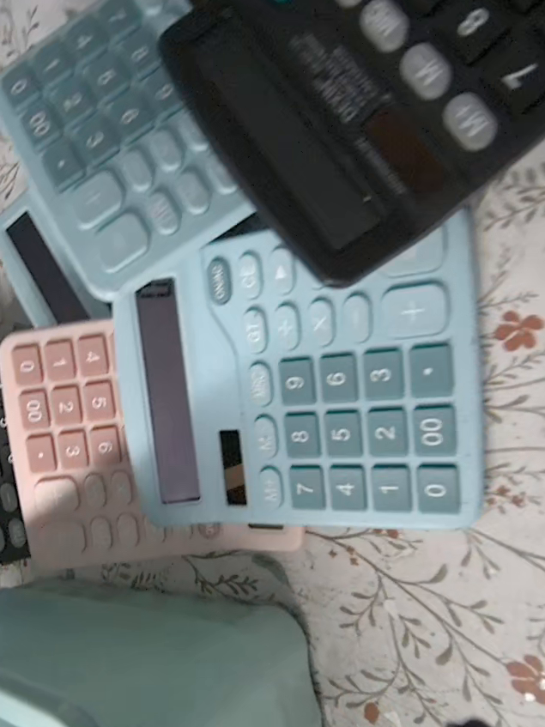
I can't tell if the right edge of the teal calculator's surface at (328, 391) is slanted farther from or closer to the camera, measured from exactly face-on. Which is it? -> closer
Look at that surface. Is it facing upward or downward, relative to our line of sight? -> down
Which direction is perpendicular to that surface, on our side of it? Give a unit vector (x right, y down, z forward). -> (-0.29, 0.11, -0.95)
